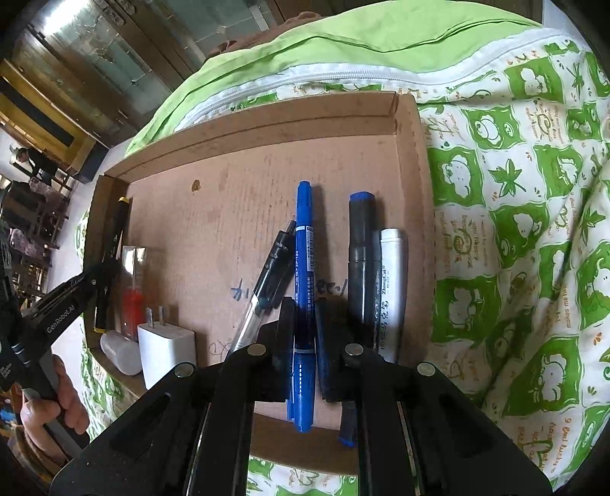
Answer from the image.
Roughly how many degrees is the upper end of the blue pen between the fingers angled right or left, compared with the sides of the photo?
0°

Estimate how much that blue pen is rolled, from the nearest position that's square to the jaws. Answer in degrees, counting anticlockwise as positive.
0

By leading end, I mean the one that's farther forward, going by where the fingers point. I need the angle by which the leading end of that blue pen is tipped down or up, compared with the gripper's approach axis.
Up by 59°

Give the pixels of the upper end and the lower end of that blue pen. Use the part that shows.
304,181 and 303,432

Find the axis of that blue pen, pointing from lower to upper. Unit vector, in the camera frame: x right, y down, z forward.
x=0.00, y=-0.96, z=0.28

